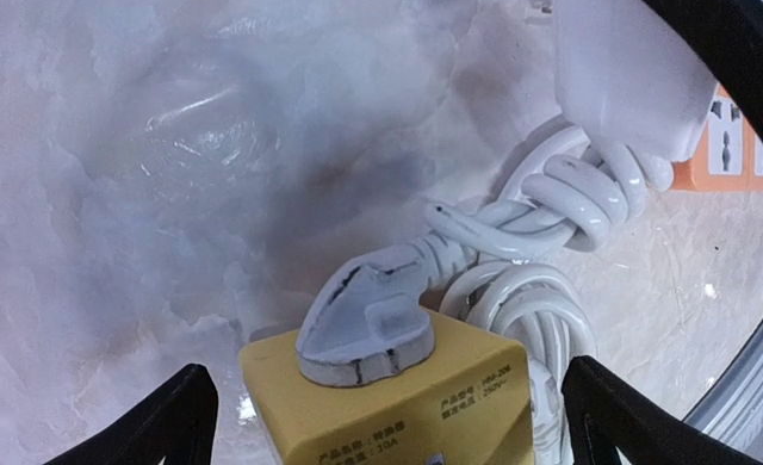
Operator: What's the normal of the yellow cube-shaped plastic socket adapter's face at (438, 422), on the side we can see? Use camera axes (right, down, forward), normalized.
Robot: x=0.34, y=0.03, z=-0.94
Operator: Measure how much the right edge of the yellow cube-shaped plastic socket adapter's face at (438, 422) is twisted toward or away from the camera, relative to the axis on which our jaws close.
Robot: 21° away from the camera
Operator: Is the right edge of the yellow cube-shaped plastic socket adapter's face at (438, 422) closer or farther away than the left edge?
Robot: farther away
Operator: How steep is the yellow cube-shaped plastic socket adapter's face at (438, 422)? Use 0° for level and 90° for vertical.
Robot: 11°
